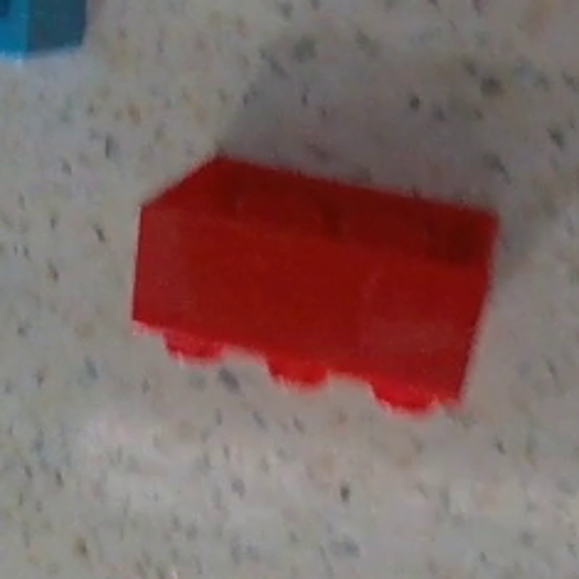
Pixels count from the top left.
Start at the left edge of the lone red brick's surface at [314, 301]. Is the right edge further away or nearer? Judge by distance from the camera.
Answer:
nearer
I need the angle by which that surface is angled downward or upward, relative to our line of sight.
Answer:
down by 19°
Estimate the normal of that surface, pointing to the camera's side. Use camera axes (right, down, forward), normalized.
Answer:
[-0.23, 0.31, -0.92]
